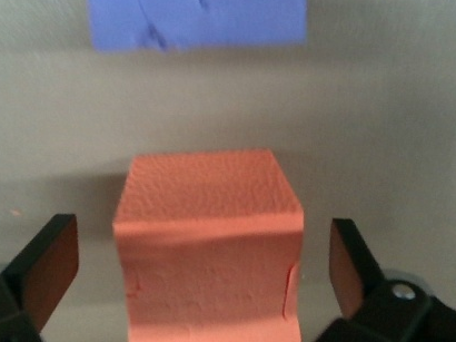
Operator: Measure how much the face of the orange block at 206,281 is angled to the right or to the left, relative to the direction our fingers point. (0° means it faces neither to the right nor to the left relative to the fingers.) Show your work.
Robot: Normal (right, down, forward): (0.10, 0.41, -0.90)
Fingers: (0.01, -0.29, 0.96)
Result: 6 degrees right
